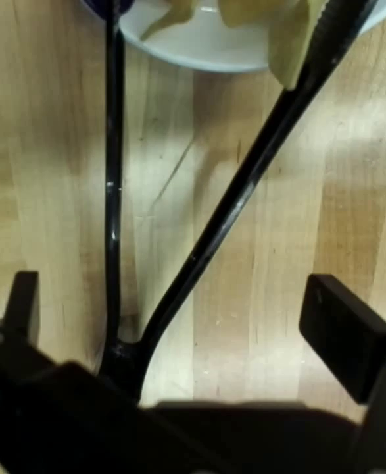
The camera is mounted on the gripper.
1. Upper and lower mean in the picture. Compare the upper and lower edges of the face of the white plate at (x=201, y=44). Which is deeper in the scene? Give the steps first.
Normal (right, down, forward): x=0.19, y=-0.23, z=-0.95
Result: The upper edge.
